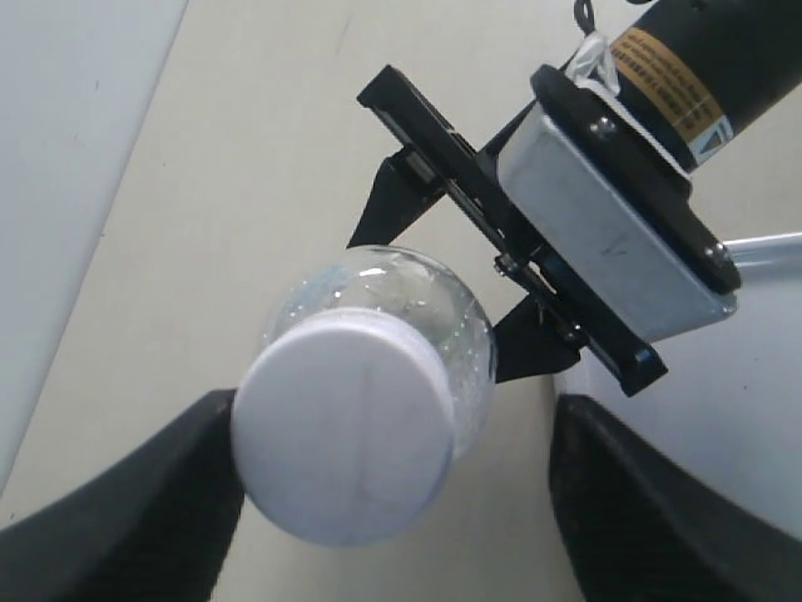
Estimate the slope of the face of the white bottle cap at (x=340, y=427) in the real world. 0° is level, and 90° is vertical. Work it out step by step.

Normal (right, down, forward): x=-0.06, y=0.01, z=-1.00
Up: x=-0.26, y=-0.30, z=-0.92
Result: 22°

